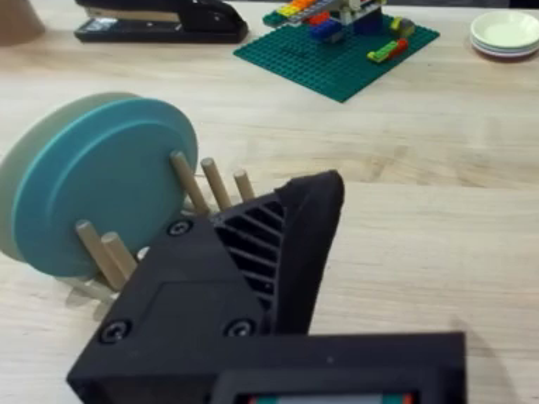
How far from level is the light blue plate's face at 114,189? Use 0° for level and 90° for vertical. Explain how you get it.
Normal (right, down, forward): [0.76, 0.40, -0.52]
Up: [-0.24, -0.69, -0.68]
Result: 84°
